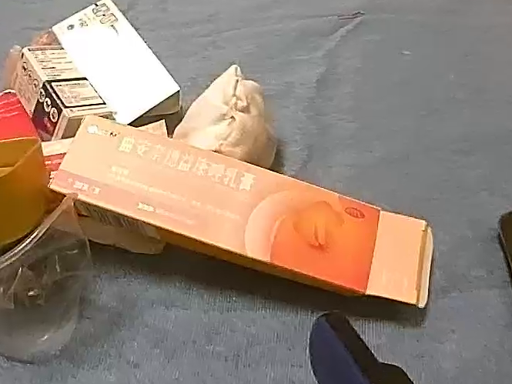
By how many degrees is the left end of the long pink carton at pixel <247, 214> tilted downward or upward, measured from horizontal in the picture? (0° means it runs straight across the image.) Up by 19 degrees.
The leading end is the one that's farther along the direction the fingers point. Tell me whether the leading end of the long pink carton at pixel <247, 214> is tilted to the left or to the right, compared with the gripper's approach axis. Left.
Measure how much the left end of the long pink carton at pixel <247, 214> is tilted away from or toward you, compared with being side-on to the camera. Away by 2 degrees.
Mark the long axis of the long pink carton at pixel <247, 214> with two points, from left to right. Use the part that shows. <58, 149> and <435, 280>
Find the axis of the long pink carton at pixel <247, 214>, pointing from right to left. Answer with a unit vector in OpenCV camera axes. [-0.95, -0.32, 0.03]
